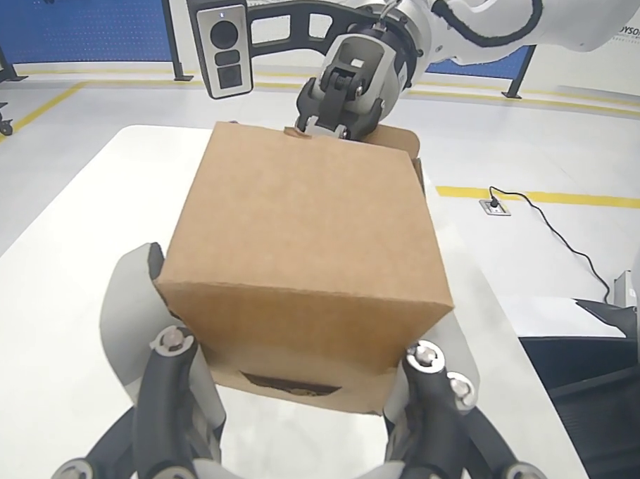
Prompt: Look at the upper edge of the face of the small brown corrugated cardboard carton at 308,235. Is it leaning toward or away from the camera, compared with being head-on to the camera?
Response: Away.

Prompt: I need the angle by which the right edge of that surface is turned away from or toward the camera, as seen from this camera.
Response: 5° away.

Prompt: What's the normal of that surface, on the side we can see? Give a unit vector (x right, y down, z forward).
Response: [0.10, -0.58, -0.81]

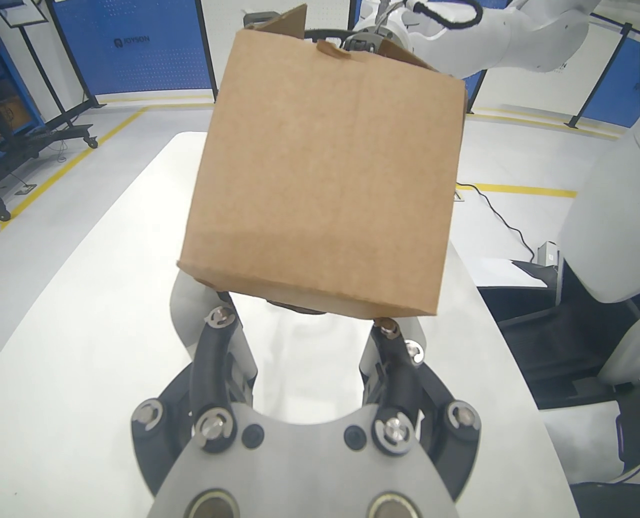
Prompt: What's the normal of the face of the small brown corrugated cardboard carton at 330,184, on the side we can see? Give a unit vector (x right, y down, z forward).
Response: [0.08, -0.09, -0.99]

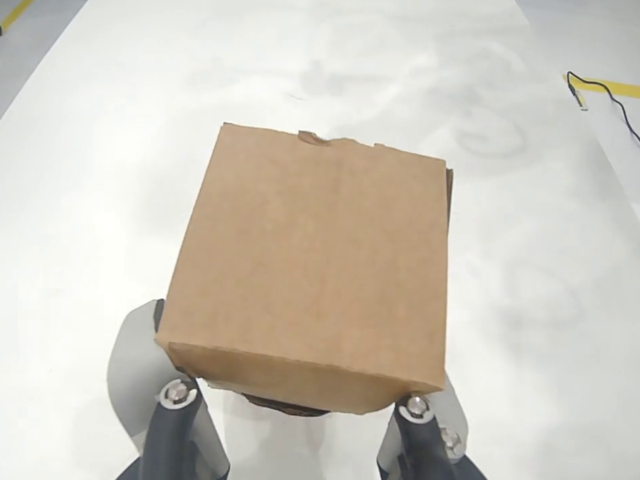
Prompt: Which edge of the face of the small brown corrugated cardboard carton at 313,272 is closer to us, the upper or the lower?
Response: Lower.

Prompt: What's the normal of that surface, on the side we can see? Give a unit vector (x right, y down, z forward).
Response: [0.09, -0.61, -0.79]

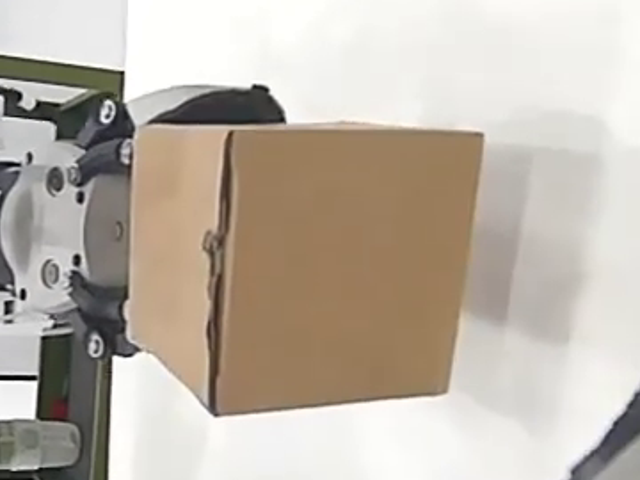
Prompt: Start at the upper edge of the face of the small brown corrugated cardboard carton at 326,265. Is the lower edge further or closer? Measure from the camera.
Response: Further.

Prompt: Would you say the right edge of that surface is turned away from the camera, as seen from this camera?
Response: Yes.

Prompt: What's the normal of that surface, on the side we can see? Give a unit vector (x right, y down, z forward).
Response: [0.38, 0.13, -0.92]

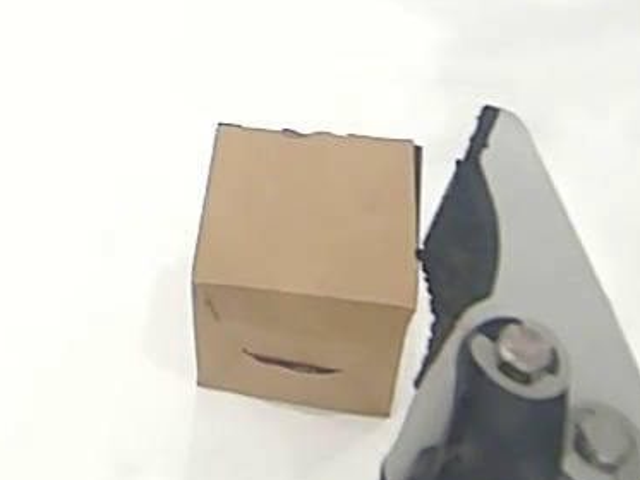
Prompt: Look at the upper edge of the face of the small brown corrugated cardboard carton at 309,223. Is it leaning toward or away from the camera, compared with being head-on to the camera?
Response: Away.

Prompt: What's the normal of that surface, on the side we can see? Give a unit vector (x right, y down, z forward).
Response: [0.02, -0.52, -0.85]

